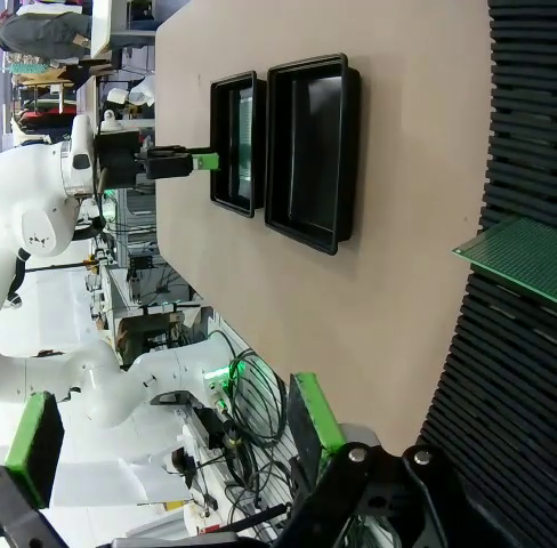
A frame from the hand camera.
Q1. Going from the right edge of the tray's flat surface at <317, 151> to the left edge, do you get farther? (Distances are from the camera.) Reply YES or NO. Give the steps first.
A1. Normal (right, down, forward): (-0.85, 0.11, -0.52)
Result: YES

